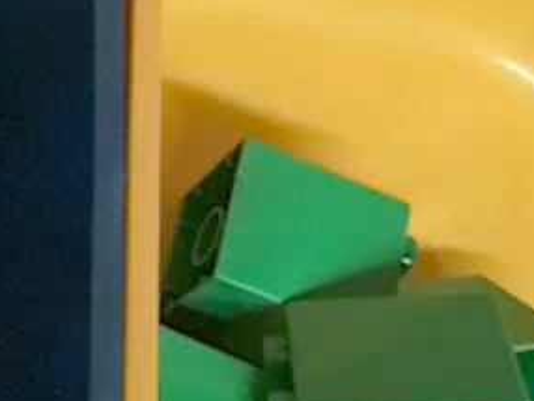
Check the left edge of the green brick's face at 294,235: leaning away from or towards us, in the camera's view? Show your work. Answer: Normal (right, down, forward): [0.43, -0.36, -0.83]
Result: towards
